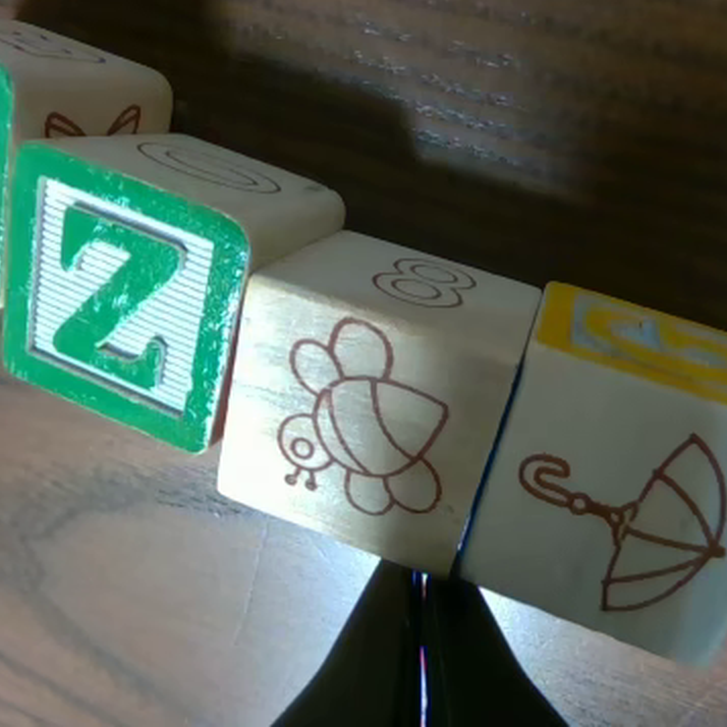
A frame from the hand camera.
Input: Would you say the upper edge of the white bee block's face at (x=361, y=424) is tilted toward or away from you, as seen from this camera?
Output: Toward
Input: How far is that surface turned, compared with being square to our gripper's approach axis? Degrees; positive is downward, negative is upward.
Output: -7
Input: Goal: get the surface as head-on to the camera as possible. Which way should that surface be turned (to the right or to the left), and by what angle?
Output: Turn it right by 20°
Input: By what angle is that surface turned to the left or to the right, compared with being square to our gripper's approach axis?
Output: Left by 14°
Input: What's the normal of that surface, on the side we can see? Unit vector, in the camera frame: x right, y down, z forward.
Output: (-0.31, 0.30, -0.90)
